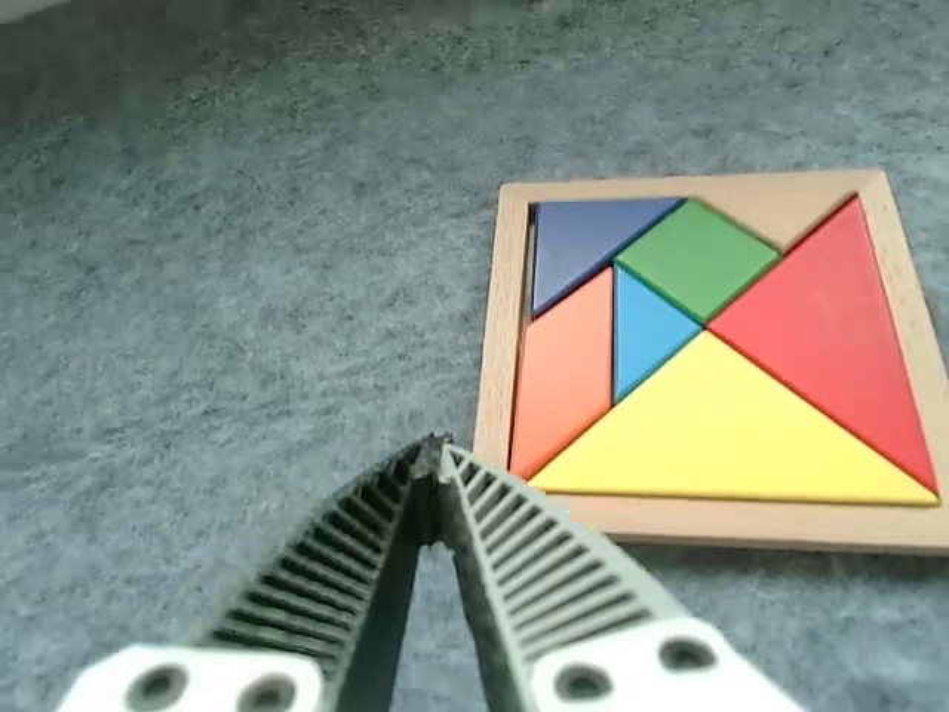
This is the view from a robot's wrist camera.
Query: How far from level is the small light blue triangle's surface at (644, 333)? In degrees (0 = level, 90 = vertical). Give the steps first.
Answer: Normal (right, down, forward): (-0.18, -0.53, -0.83)
Up: (-0.15, -0.53, -0.83)
Result: 2°
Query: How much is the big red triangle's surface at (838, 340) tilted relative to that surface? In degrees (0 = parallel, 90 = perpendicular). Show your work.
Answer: Normal (right, down, forward): (-0.14, -0.53, -0.84)
Other normal: (-0.18, -0.53, -0.83)
Result: 3°
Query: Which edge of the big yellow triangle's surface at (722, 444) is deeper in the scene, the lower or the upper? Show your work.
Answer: Normal (right, down, forward): (-0.17, -0.53, -0.83)
Result: Upper
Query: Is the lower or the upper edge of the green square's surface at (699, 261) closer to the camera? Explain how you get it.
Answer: Normal (right, down, forward): (-0.17, -0.56, -0.81)
Result: Lower
